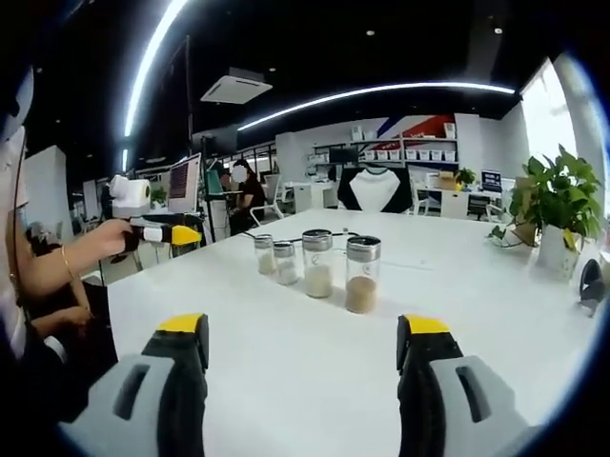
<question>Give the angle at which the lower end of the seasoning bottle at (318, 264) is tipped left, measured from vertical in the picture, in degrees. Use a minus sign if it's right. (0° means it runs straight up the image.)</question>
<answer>-1</answer>
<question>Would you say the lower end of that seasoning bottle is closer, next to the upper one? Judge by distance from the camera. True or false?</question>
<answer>false</answer>
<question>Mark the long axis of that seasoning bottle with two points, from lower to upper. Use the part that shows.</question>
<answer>(319, 297) and (317, 230)</answer>
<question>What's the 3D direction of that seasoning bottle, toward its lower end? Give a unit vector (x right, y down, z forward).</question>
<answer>(0.05, 0.96, 0.28)</answer>
